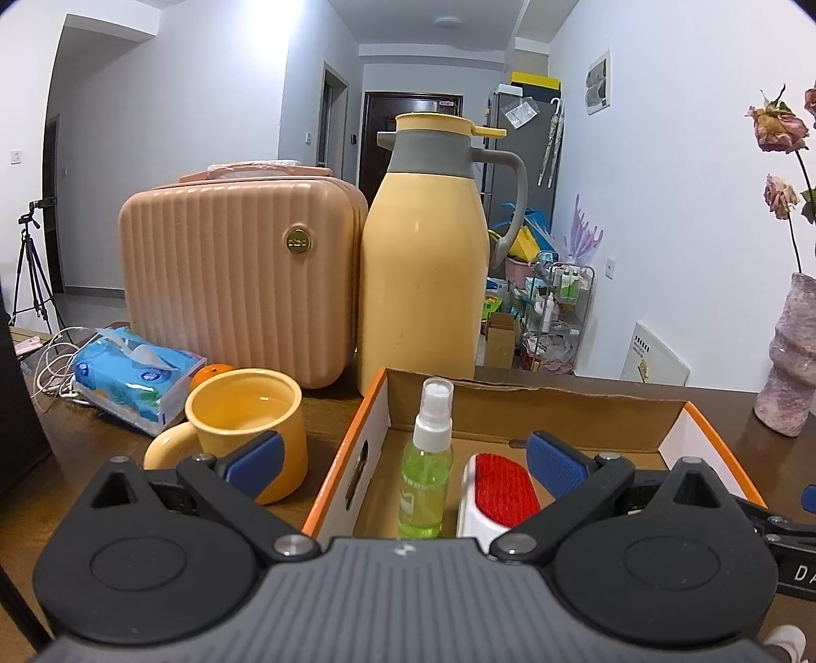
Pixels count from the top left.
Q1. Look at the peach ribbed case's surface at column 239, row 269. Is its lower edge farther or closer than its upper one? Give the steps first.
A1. Normal (right, down, forward): x=-0.06, y=0.37, z=-0.93
Result: farther

